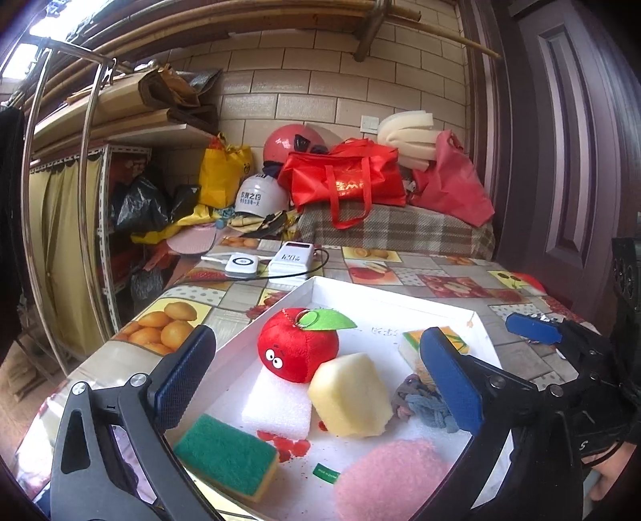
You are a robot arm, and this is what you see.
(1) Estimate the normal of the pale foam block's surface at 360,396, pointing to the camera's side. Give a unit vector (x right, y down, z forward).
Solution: x=0.57, y=-0.51, z=-0.65
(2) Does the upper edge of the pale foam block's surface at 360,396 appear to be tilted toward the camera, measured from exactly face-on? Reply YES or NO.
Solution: NO
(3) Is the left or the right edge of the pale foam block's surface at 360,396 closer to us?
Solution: Left
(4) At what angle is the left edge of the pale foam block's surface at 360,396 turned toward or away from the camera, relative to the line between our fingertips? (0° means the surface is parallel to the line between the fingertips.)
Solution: Toward by 33 degrees
